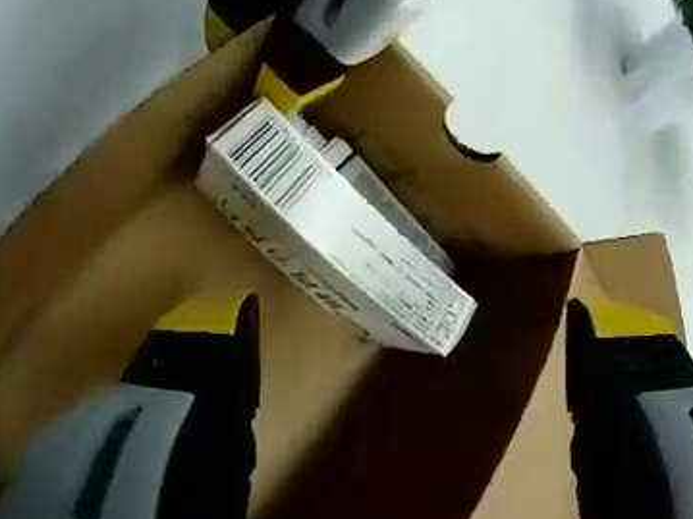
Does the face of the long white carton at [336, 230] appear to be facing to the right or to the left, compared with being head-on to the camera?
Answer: right
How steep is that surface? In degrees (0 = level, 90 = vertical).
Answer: 2 degrees
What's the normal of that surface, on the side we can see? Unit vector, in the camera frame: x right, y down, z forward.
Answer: (0.44, -0.06, -0.90)
